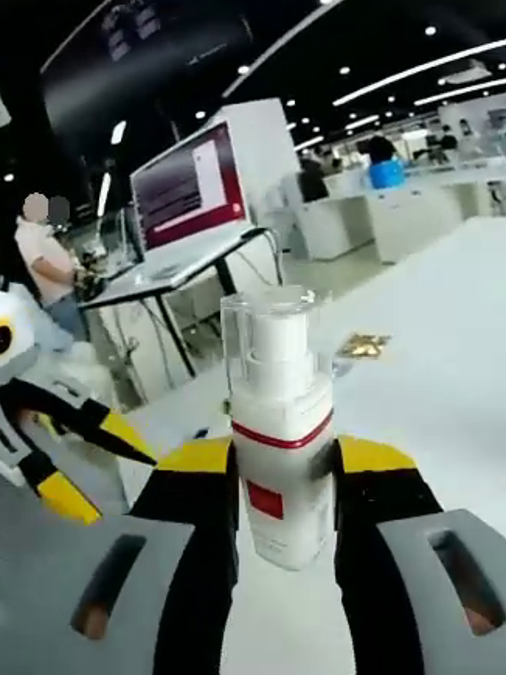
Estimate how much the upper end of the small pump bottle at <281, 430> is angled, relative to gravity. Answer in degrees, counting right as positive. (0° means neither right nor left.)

15

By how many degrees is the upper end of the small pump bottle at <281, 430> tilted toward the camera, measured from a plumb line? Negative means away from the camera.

-3

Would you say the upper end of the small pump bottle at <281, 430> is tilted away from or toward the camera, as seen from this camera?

Toward

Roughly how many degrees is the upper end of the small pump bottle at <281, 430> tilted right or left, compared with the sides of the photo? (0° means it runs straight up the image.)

Left by 4 deg

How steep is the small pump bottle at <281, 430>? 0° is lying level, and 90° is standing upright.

75 deg

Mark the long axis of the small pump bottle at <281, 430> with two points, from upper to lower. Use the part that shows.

<271, 287> and <293, 570>

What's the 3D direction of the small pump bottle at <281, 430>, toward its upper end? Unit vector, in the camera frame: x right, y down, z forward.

[-0.08, -0.95, -0.31]

